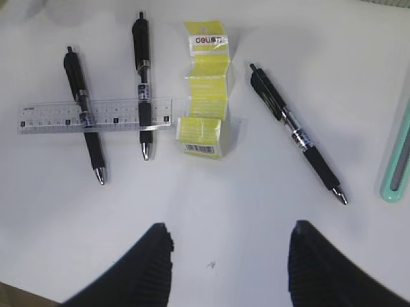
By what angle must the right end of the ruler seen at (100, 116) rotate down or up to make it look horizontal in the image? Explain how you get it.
Ends: right (173, 115); left (16, 119)
Result: Turn it 2 deg down
